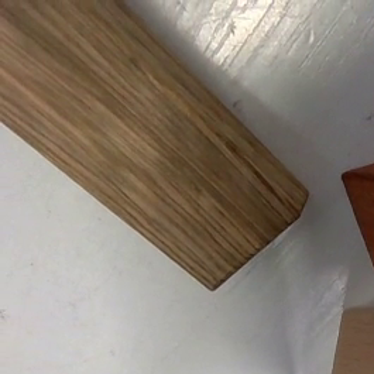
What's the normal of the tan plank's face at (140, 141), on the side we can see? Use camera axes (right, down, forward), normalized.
[-0.30, 0.34, -0.89]

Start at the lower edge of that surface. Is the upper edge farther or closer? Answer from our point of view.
closer

